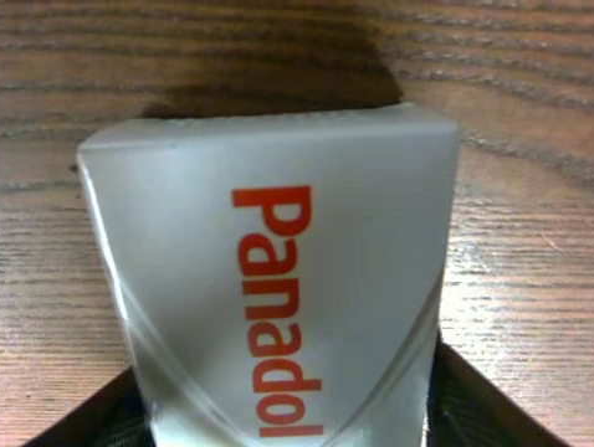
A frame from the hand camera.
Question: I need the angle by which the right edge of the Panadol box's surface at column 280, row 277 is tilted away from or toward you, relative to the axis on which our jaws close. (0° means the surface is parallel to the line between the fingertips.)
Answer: 2° away

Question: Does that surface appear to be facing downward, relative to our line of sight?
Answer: Yep

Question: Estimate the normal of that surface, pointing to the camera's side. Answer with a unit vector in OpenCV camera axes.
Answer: [0.06, 0.34, -0.94]

